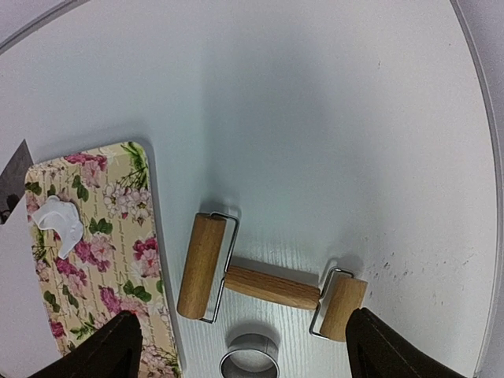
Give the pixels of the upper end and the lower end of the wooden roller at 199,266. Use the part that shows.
209,214 and 190,318
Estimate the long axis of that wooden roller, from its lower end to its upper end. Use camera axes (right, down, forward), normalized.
(0.21, -0.98, -0.01)
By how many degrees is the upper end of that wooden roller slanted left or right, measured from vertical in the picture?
Right by 11°.
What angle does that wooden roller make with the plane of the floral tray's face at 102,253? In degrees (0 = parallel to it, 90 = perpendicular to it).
1°.
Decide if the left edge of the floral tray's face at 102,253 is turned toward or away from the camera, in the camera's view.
Away.
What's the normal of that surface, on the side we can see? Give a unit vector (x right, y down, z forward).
(-0.12, 0.00, -0.99)
